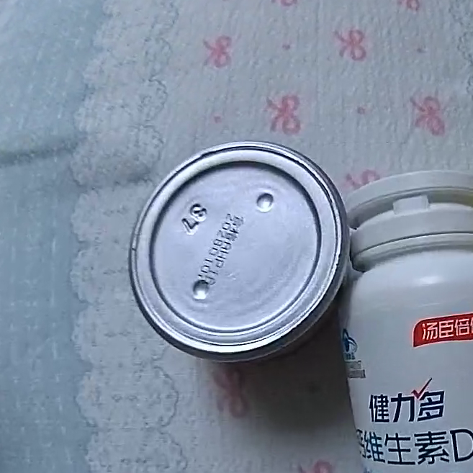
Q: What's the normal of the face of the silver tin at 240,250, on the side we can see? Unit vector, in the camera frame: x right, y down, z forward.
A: (-0.23, -0.26, -0.94)
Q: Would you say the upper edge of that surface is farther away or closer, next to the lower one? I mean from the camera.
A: farther away
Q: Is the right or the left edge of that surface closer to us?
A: the right edge
